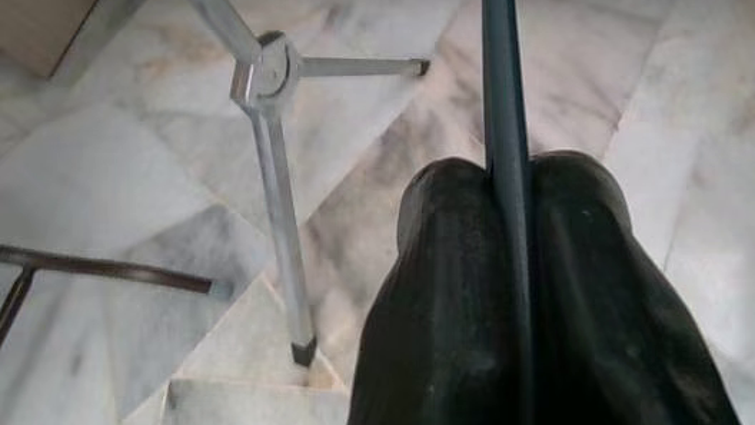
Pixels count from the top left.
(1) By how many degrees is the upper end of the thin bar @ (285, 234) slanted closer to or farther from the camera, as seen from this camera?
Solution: 43° closer.
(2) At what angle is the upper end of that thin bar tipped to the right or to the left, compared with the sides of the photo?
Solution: 10° left.
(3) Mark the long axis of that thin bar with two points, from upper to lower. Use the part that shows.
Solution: (263, 108) and (307, 365)
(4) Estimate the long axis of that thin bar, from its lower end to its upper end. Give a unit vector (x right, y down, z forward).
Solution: [-0.05, -0.76, -0.64]
